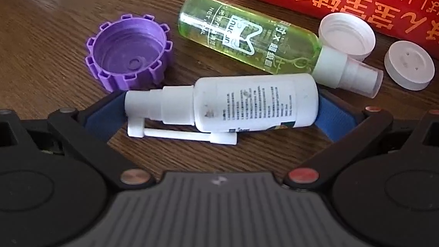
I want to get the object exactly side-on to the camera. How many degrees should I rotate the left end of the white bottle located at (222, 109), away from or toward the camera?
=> turn it toward the camera by 8 deg
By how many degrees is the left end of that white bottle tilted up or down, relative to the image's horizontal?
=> down by 7 deg
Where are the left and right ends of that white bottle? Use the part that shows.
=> (126, 117) and (318, 95)
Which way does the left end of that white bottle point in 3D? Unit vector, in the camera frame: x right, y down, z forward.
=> (-0.98, 0.11, 0.14)
